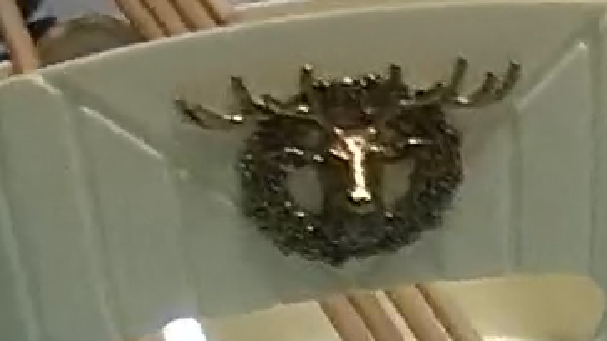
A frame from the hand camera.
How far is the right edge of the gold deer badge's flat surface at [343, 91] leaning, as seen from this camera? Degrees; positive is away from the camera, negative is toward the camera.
5
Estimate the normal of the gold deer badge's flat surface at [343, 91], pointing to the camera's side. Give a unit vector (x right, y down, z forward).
x=0.06, y=0.20, z=-0.98
